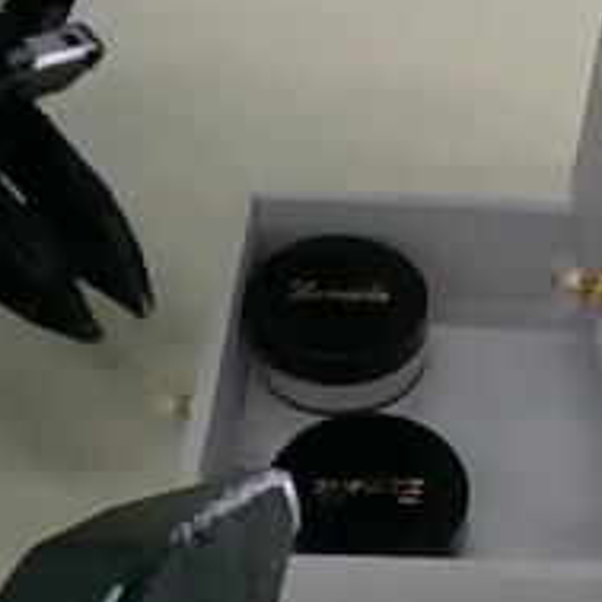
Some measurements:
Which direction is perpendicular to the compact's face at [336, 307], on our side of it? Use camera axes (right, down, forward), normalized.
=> (0.02, -0.65, -0.76)
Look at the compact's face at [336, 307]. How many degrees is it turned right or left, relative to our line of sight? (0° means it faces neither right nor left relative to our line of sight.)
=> 3 degrees right
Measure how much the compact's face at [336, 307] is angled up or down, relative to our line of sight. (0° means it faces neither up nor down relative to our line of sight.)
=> 41 degrees up
